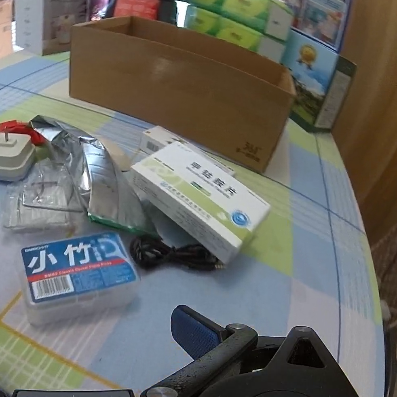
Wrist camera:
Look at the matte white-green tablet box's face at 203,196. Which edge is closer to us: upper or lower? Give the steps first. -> Normal (right, down, forward): [0.25, -0.69, -0.68]
Result: lower
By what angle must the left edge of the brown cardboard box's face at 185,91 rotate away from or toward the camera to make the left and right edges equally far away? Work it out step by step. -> Normal (right, down, forward): [-0.29, 0.58, -0.77]
Result: turn it 17 deg toward the camera
